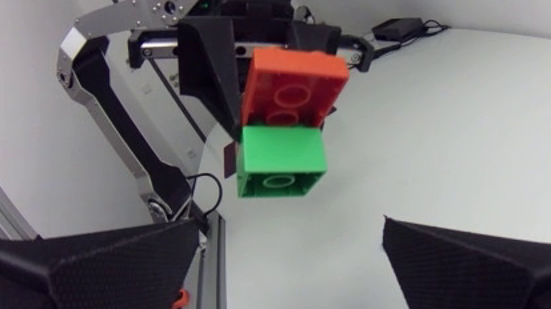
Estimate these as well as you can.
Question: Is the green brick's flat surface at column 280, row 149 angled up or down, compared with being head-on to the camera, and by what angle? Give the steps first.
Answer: Normal (right, down, forward): [0.12, -0.38, -0.92]
Result: Up by 23°.

